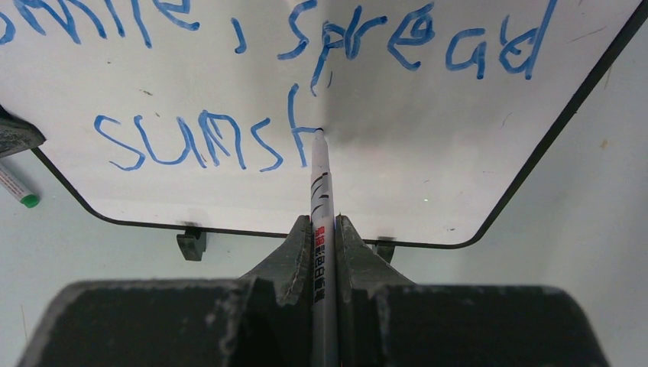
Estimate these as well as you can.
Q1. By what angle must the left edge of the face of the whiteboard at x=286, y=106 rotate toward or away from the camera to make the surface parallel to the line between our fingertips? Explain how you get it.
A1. Normal (right, down, forward): x=-0.04, y=0.76, z=-0.65
Line between the fingertips: x=1.00, y=0.00, z=-0.01
Result: Turn it 2° toward the camera

